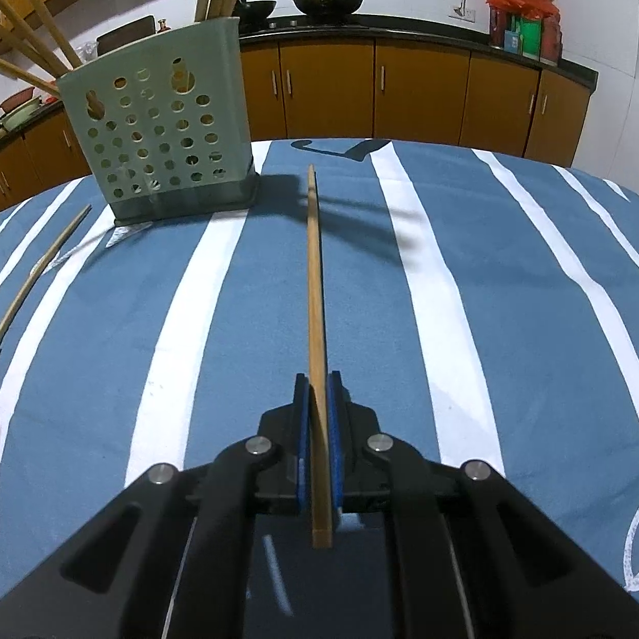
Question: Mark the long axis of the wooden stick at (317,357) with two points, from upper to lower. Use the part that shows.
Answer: (311,164) and (323,548)

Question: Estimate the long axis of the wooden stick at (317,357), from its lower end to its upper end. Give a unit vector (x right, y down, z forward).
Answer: (-0.03, -0.78, 0.63)

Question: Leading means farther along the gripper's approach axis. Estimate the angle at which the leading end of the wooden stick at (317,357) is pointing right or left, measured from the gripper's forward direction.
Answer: left by 2 degrees

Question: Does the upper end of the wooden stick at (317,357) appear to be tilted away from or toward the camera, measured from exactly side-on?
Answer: away from the camera

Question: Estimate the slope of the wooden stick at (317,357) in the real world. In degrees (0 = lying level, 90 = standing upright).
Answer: 1 degree

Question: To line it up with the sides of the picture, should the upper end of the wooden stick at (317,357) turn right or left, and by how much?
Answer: turn it right by 2 degrees

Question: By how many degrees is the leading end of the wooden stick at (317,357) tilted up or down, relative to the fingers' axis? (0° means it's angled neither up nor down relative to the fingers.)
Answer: up by 34 degrees

